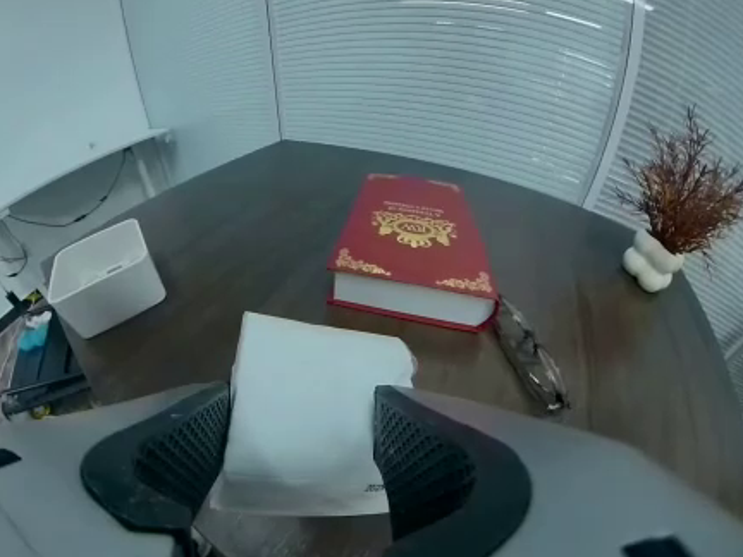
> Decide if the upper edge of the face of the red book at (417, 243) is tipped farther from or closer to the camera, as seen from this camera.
Farther from the camera
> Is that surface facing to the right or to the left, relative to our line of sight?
To the right
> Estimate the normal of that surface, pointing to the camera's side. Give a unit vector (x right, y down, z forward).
(0.12, -0.73, -0.68)
